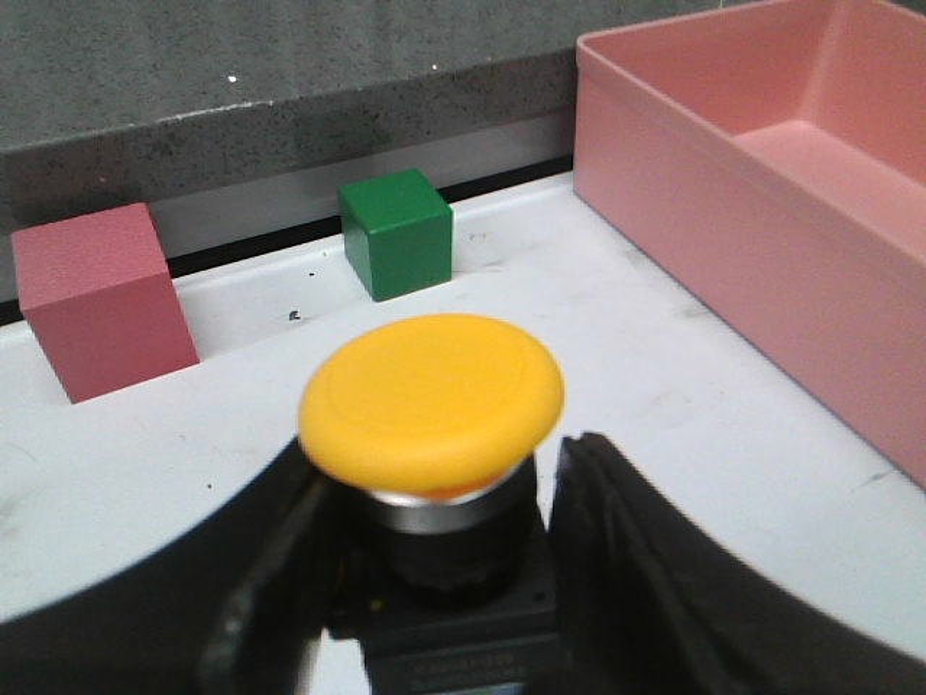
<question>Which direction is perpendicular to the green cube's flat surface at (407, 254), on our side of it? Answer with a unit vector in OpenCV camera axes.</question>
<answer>x=0.43, y=0.64, z=-0.63</answer>
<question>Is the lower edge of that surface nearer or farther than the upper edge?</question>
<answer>farther</answer>
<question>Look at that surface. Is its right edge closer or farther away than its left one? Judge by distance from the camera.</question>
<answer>farther away</answer>
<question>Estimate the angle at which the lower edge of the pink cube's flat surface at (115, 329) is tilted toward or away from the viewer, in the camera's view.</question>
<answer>38 deg away</answer>
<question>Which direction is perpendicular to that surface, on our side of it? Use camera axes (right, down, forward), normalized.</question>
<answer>x=0.48, y=0.63, z=-0.62</answer>
